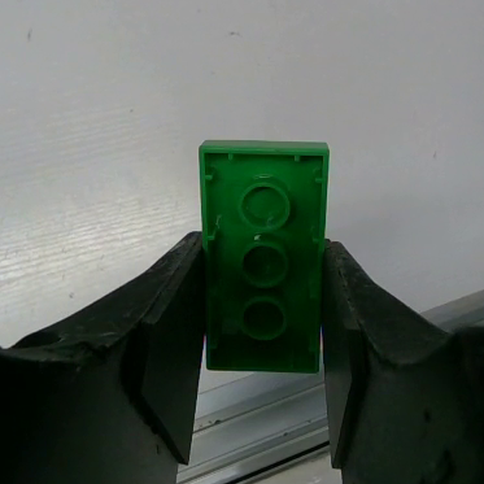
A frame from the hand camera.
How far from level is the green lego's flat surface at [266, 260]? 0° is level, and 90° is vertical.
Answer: 22°
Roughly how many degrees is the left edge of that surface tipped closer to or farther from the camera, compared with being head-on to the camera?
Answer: 2° farther from the camera
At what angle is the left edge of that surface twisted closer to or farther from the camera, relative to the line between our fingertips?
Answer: 1° closer to the camera
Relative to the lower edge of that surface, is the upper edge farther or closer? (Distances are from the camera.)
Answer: Closer
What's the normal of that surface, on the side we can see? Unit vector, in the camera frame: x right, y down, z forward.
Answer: (-0.07, 0.34, -0.94)
